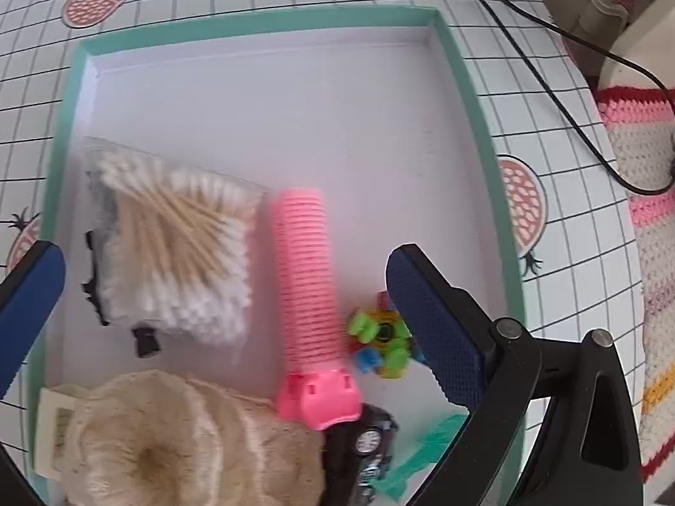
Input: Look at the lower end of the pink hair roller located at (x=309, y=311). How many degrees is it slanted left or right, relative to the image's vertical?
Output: right by 6°
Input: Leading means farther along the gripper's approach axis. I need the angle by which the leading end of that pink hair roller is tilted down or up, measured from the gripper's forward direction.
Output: up by 45°
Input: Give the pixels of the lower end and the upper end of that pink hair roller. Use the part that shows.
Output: (x=320, y=431) and (x=293, y=188)
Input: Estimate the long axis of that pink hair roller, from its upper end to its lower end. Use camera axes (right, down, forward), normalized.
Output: (0.17, 0.97, -0.17)
